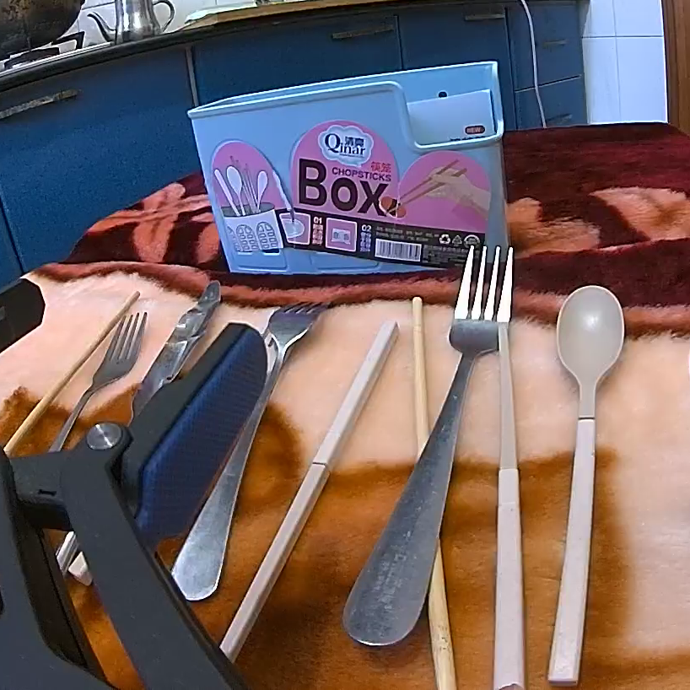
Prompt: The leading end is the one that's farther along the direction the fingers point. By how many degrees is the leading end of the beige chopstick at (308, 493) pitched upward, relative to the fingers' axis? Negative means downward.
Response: 5

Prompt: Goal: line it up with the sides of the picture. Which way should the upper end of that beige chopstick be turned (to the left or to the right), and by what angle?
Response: Turn it 26° left

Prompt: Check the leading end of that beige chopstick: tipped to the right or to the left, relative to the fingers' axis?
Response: Right

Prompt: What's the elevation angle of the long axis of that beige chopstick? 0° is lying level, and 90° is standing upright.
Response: 1°

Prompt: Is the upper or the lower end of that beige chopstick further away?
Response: Upper

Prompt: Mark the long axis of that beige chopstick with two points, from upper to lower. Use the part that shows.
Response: (393, 322) and (227, 657)

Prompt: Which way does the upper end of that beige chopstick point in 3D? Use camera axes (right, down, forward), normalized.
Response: [0.36, -0.60, 0.71]

